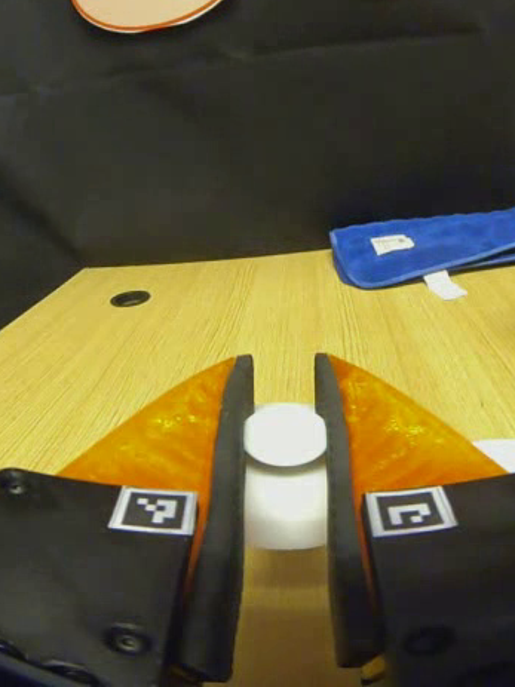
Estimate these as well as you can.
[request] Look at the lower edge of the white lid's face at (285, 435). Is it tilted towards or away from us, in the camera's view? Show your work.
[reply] Normal (right, down, forward): [-0.10, -0.78, -0.62]
Result: towards
